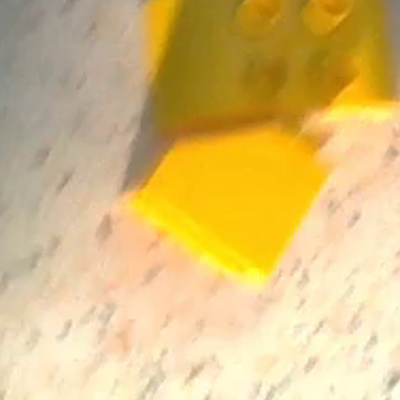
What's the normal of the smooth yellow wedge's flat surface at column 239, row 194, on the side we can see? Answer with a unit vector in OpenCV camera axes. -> (0.20, -0.02, -0.98)
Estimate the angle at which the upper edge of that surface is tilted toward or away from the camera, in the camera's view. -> 1 degree away.
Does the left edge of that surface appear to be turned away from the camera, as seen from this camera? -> No.
